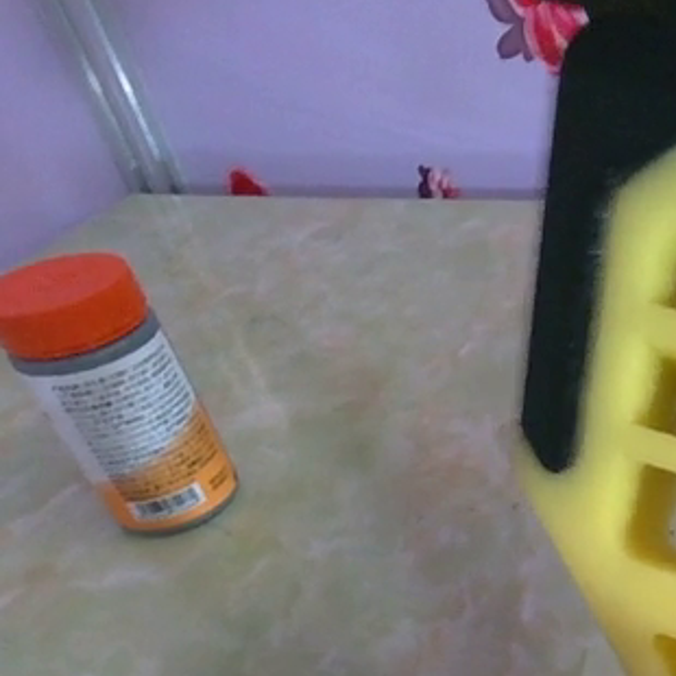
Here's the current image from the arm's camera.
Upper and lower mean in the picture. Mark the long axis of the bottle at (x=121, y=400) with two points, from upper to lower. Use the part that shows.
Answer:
(x=41, y=260) and (x=192, y=526)
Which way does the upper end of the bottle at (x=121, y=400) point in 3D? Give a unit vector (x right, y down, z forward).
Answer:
(-0.27, -0.87, -0.41)
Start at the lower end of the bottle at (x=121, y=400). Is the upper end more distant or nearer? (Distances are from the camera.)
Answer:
nearer
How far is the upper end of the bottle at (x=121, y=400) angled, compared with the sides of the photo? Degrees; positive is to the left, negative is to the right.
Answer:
30
